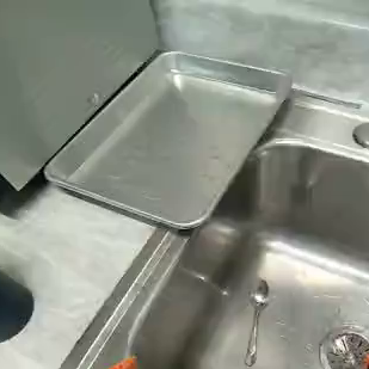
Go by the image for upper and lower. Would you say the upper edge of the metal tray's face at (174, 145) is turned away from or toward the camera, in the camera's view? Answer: away from the camera
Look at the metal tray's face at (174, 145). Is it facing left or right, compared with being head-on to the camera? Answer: left
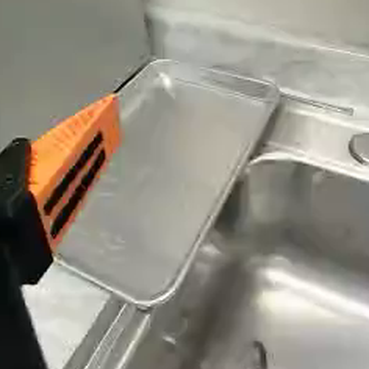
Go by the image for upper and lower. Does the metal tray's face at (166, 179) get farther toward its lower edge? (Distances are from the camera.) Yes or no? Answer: no
